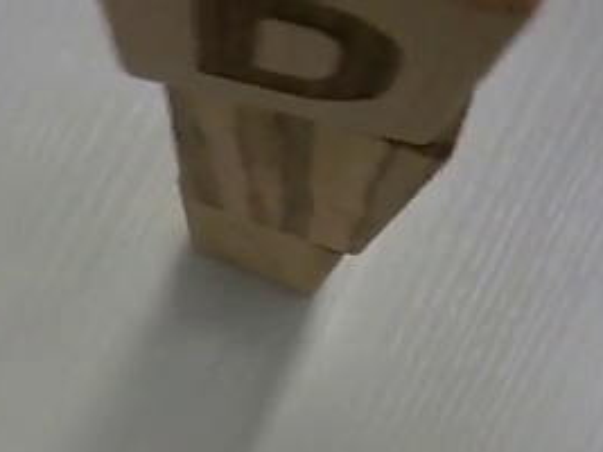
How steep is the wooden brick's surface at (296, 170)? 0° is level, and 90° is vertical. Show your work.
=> Normal (right, down, forward): (-0.32, 0.93, -0.19)
Up: (0.08, -0.19, -0.98)
Result: 89°
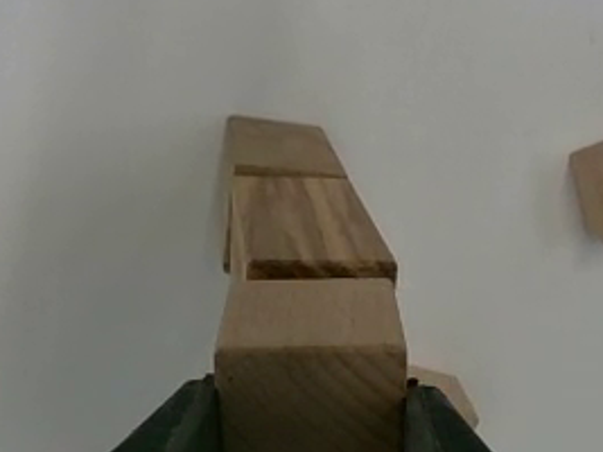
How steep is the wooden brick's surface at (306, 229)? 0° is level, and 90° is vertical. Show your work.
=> Normal (right, down, forward): (0.02, -0.94, -0.33)
Up: (0.10, 0.33, -0.94)
Result: 90°
